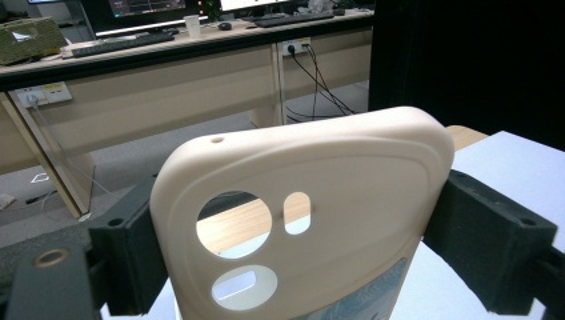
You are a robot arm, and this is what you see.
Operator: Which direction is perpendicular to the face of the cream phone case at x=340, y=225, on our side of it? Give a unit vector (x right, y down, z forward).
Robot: x=0.21, y=0.40, z=-0.89
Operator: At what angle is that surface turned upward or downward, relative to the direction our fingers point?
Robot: Down by 6°
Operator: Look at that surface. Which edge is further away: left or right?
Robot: Right
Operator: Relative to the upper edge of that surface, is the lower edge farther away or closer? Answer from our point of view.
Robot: Farther away
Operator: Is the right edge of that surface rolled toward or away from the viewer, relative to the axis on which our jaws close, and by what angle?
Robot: Away by 12°
